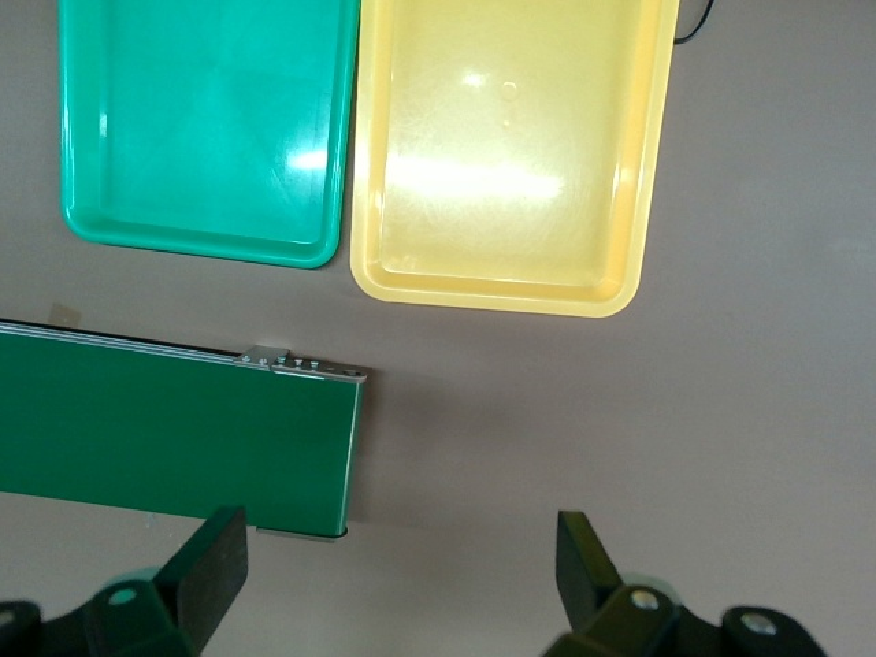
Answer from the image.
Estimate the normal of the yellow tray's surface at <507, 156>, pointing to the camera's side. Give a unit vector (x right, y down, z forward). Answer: (0.00, 0.18, -0.98)
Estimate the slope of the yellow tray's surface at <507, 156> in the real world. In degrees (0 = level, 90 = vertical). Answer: 0 degrees
